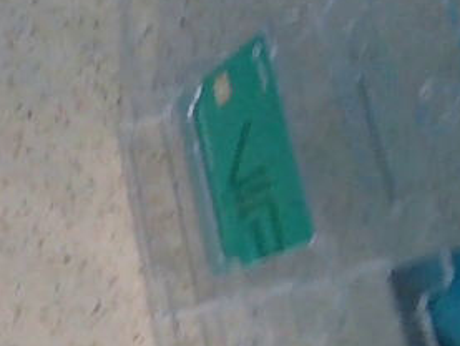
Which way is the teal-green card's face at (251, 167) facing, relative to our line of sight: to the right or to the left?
Left.
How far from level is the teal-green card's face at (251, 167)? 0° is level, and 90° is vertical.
57°.
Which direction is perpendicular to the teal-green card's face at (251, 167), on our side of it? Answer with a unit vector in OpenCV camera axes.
(-0.72, -0.07, -0.69)
